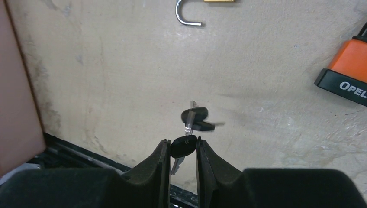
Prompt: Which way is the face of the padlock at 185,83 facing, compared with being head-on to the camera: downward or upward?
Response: downward

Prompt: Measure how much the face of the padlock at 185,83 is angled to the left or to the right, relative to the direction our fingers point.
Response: 27 deg to the left

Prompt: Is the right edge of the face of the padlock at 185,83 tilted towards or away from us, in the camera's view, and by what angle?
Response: 26 deg towards us

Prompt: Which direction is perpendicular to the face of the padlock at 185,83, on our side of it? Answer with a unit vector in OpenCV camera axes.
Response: (-0.43, 0.31, -0.85)

